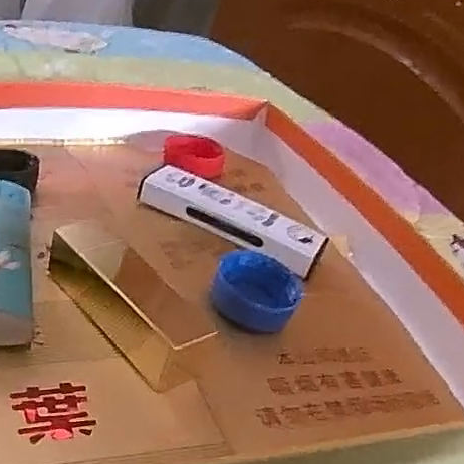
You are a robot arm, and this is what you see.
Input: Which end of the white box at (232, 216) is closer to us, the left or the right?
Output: Right.
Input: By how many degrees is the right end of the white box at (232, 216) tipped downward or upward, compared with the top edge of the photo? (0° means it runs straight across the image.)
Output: 25° down.
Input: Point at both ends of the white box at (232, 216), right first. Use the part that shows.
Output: (319, 259) and (143, 177)
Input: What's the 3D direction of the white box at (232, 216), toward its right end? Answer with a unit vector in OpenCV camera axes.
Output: [0.89, 0.42, -0.20]
